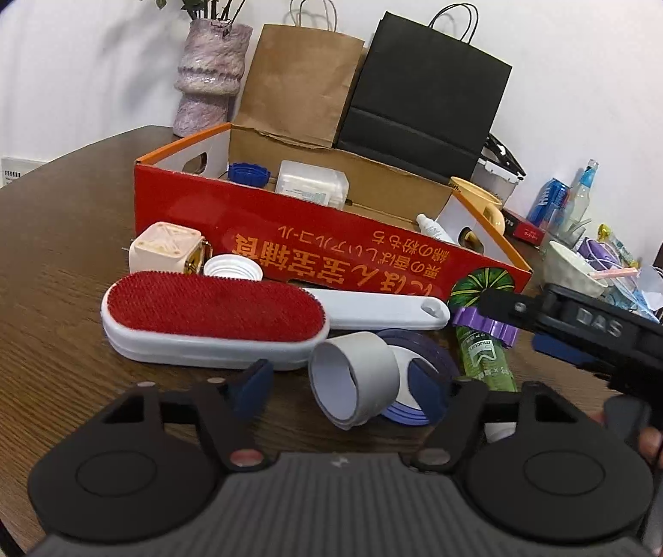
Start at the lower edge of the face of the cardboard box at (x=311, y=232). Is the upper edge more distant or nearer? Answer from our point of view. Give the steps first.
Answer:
Normal (right, down, forward): x=-0.01, y=0.58, z=-0.81
Result: nearer
